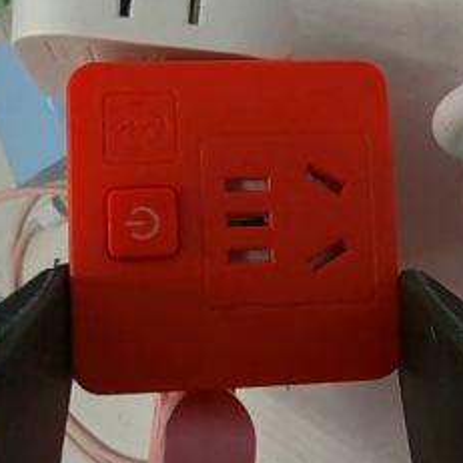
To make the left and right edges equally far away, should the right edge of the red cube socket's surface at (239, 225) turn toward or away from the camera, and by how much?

Turn it toward the camera by 3°.

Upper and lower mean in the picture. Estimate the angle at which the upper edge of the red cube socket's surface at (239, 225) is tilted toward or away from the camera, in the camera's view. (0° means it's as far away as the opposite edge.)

Away by 2°.

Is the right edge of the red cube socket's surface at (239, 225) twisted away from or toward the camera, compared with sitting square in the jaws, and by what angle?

Away by 3°.

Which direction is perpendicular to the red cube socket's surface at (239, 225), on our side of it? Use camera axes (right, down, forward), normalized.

x=0.04, y=-0.03, z=-1.00

